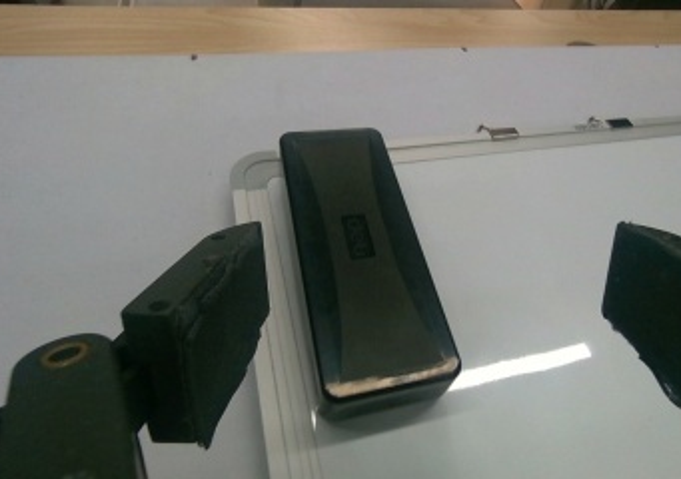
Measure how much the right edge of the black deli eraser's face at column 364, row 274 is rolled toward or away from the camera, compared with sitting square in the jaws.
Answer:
9 degrees away
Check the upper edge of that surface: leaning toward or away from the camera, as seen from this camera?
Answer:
away
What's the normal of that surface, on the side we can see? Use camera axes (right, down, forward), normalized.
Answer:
x=0.05, y=-0.56, z=-0.82
